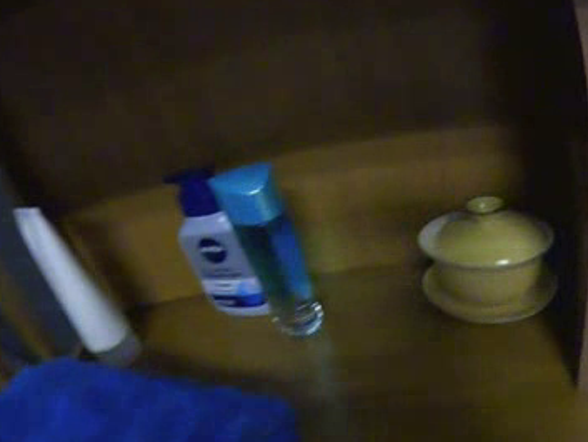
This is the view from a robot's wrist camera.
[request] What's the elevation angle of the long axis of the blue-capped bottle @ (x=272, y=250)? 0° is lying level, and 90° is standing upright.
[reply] 84 degrees
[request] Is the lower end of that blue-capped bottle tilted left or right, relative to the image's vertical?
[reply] right
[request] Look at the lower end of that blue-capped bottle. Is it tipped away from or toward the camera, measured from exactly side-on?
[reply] away
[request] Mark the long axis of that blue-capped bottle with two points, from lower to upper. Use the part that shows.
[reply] (x=309, y=334) and (x=235, y=168)
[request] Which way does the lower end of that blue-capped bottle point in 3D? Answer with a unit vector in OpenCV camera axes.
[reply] (0.27, 0.81, 0.52)
